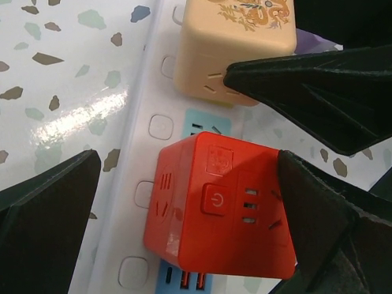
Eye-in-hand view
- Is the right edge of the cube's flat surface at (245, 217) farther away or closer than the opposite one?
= farther away
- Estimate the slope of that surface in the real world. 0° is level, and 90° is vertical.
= 1°
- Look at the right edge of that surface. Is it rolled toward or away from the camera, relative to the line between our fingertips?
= away
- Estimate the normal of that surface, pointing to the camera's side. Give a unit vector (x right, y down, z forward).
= [0.34, -0.13, -0.93]
